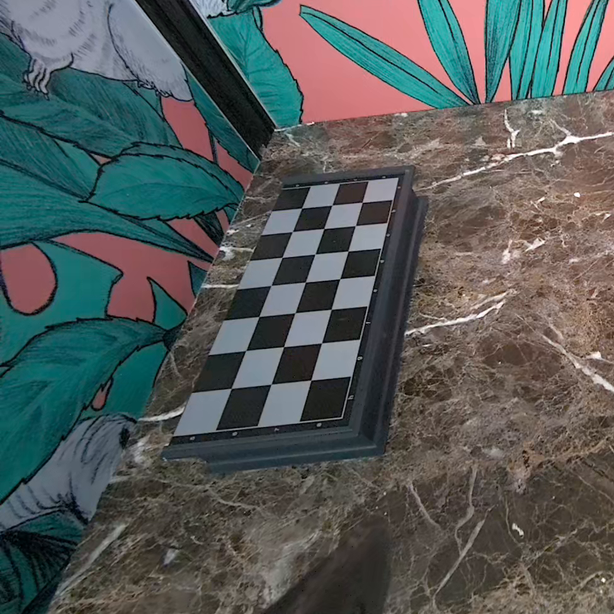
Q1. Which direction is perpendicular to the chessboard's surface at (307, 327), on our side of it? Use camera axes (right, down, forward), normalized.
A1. (-0.50, -0.56, -0.67)

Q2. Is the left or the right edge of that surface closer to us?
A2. the right edge

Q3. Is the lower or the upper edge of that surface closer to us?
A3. the lower edge

